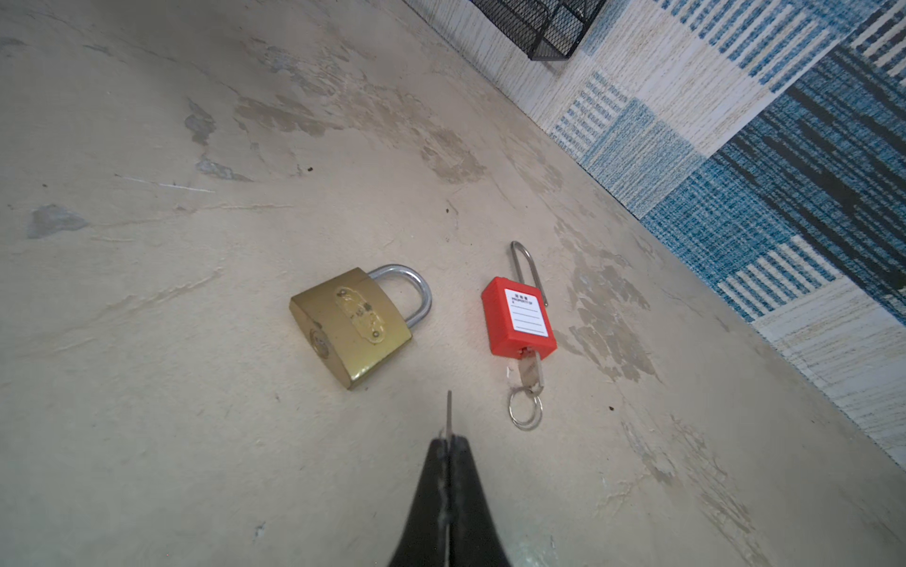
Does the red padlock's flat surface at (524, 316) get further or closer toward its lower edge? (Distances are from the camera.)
closer

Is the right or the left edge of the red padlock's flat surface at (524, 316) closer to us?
left

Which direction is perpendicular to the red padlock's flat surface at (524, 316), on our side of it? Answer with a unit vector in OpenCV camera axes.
(0.44, -0.60, -0.67)

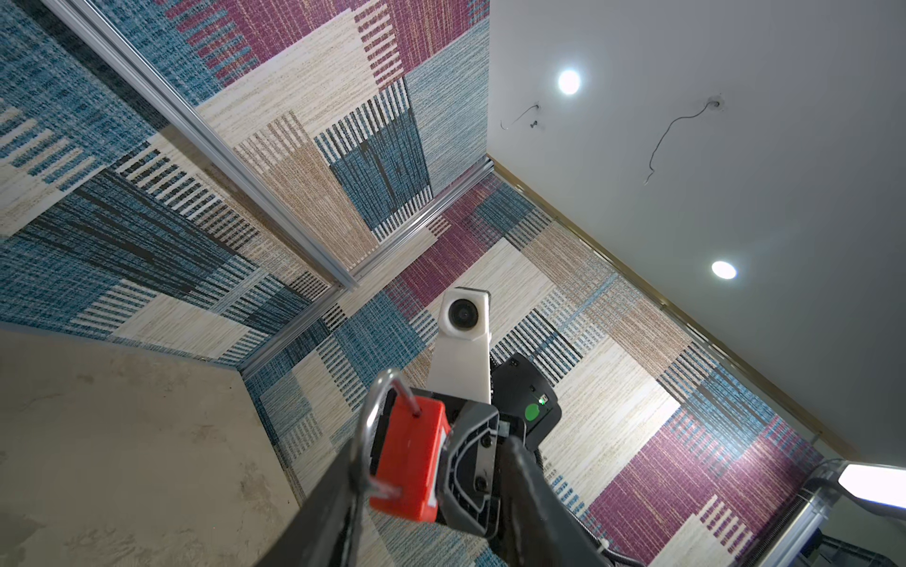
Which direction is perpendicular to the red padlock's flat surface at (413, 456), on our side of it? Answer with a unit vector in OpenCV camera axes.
(0.00, -0.55, -0.83)

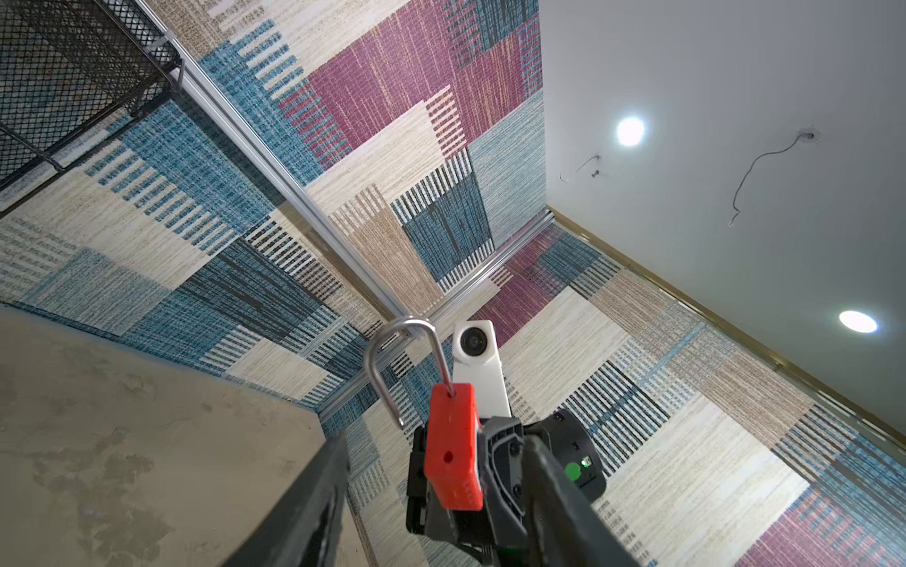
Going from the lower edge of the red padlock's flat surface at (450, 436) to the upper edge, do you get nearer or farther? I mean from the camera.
farther

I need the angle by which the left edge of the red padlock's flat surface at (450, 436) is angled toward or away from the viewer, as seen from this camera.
4 degrees away

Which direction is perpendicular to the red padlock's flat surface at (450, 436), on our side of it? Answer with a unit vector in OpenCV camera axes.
(-0.06, -0.73, -0.69)

